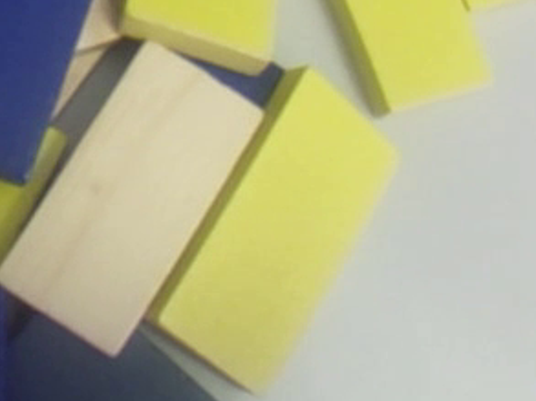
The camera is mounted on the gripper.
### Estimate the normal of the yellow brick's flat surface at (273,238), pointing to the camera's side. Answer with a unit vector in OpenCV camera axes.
x=0.45, y=-0.02, z=-0.89

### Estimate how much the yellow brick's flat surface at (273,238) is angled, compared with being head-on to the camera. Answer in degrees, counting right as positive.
27

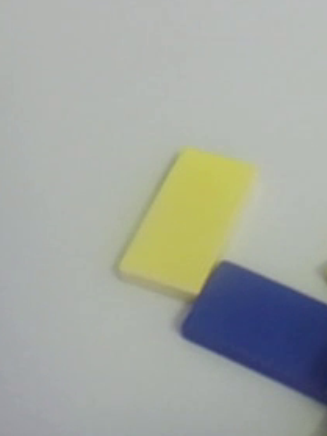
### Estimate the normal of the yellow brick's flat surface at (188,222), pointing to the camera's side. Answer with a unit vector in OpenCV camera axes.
x=-0.10, y=-0.58, z=-0.81

